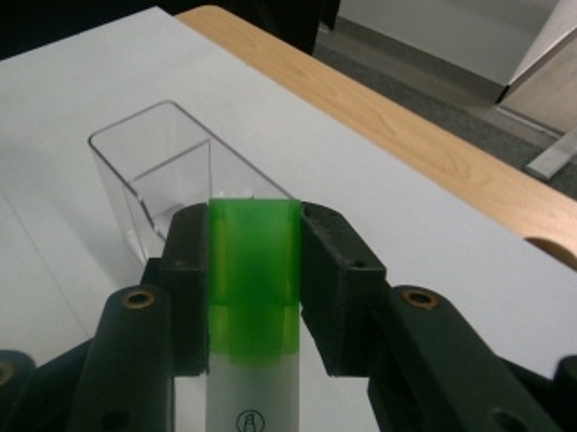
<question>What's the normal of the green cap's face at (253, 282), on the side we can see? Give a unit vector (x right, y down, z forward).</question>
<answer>x=0.18, y=-0.10, z=-0.98</answer>
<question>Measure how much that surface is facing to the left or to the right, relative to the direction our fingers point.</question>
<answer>0 deg</answer>
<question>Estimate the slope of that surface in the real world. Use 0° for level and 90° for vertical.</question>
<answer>33 deg</answer>
